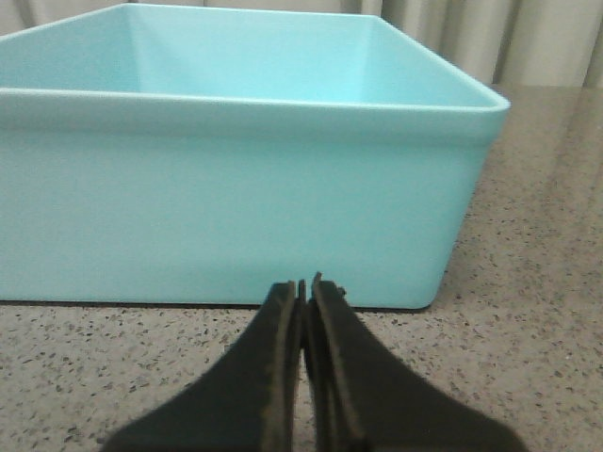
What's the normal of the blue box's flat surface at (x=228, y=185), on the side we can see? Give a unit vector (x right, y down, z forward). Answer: x=0.01, y=0.58, z=-0.81
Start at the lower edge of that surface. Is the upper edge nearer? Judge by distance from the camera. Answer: yes
